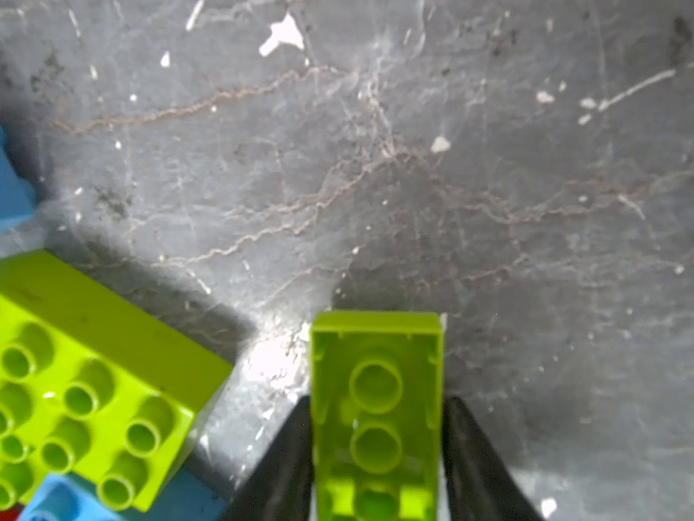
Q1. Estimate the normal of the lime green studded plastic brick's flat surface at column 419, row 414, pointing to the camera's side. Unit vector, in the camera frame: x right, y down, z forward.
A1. x=-0.15, y=0.11, z=-0.98

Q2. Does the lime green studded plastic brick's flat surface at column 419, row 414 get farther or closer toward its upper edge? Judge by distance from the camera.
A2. Closer

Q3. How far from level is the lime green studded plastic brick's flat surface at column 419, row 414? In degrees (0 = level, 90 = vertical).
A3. 10 degrees

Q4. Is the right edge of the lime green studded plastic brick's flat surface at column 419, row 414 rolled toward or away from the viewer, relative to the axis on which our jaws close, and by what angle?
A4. Toward by 3 degrees

